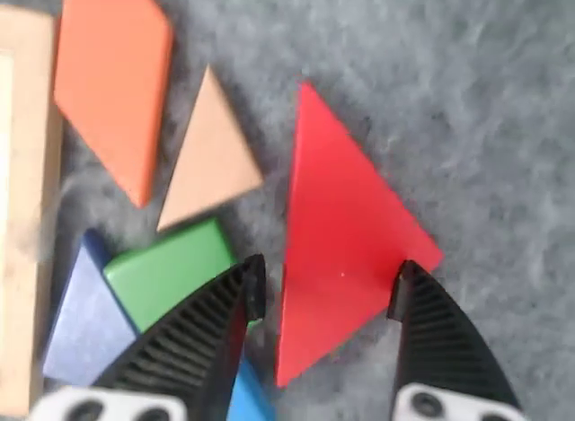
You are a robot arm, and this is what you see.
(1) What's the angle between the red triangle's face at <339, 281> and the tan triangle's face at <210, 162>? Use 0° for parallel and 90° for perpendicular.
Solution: 9°
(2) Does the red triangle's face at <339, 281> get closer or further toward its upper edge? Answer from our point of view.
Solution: closer
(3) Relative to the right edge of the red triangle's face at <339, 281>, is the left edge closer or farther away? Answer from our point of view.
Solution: closer
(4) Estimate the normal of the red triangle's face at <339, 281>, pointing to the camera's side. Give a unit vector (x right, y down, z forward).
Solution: x=0.17, y=0.25, z=-0.95
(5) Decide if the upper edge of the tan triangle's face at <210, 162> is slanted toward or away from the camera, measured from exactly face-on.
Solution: toward the camera
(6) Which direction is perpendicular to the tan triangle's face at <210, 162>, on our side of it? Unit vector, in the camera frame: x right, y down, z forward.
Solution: x=0.01, y=0.29, z=-0.96
